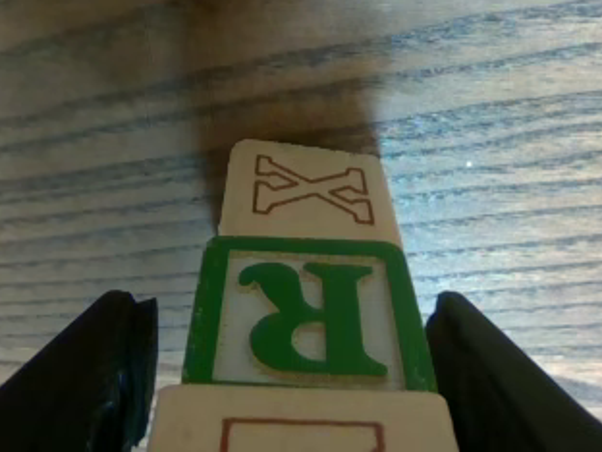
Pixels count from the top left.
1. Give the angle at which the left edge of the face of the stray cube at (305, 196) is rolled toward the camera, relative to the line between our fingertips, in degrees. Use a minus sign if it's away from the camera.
4
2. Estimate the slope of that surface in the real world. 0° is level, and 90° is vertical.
87°
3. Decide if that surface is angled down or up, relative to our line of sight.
Up
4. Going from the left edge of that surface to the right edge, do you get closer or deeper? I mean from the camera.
Deeper
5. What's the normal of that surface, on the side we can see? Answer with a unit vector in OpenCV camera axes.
[0.11, -0.81, -0.57]
